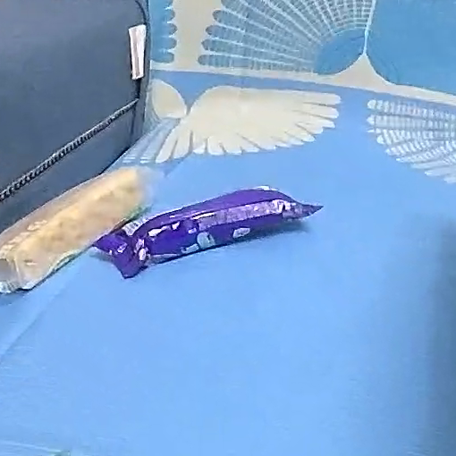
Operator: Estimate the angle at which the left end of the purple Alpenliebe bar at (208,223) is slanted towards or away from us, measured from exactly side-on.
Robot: 17 degrees towards
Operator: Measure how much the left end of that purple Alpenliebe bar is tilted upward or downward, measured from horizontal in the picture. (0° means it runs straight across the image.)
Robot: 16 degrees down
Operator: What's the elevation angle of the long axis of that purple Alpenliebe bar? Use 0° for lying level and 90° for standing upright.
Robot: 6 degrees
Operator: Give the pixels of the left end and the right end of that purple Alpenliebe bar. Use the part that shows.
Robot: (100,259) and (317,195)
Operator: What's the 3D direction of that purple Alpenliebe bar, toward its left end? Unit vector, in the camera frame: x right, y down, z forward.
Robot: (-0.91, 0.28, -0.30)
